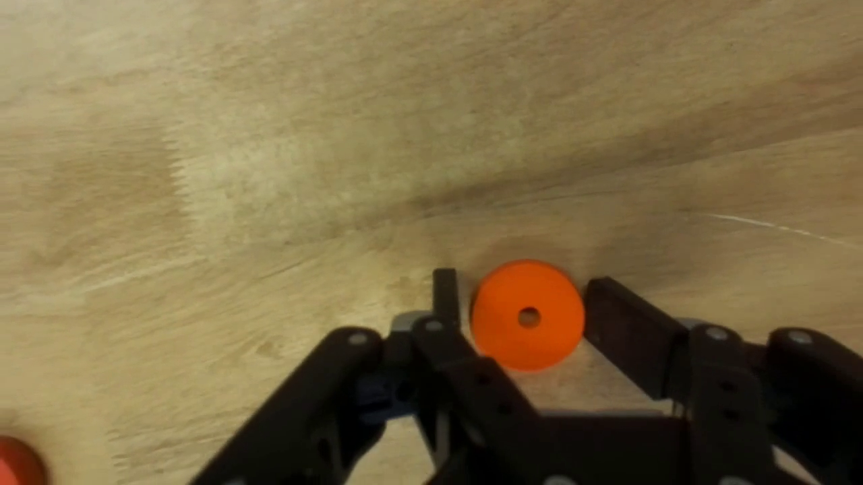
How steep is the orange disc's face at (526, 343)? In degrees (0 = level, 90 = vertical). 1°
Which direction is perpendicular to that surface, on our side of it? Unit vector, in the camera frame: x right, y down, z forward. [-0.08, 0.06, -1.00]
